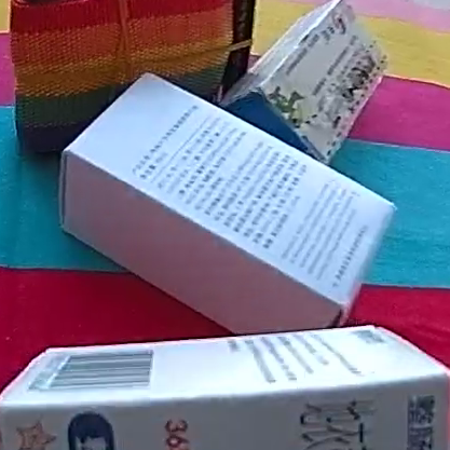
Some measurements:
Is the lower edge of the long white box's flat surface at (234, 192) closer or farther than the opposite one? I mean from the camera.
closer
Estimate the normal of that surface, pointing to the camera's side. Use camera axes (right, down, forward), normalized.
(0.21, -0.59, -0.78)
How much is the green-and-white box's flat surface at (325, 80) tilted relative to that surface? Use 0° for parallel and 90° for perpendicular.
31 deg
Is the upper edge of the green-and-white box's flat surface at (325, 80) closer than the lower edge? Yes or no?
no
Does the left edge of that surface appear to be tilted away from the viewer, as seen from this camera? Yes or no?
no
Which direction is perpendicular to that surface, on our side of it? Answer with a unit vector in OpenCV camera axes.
(0.61, -0.25, -0.75)
